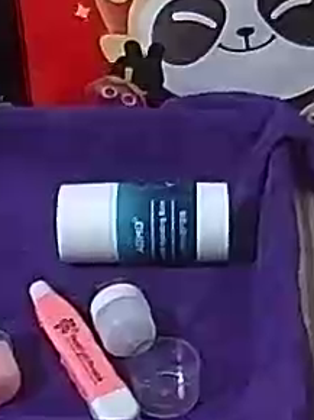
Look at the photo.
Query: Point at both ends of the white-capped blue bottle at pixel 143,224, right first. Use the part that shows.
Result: 230,225 and 56,224
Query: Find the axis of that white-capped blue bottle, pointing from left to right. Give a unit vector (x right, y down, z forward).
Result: x=1.00, y=0.01, z=-0.06
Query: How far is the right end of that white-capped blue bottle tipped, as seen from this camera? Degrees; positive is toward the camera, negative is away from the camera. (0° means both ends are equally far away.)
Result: 5
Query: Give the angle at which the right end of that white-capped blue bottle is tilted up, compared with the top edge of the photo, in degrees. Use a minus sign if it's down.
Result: 0
